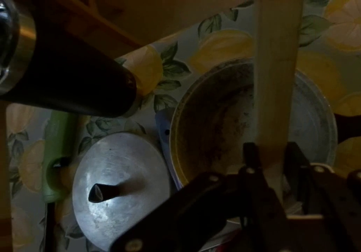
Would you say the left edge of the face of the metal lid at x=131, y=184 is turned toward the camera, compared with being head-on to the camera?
no

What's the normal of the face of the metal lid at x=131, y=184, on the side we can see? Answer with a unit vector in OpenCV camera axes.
(-0.46, -0.15, -0.87)

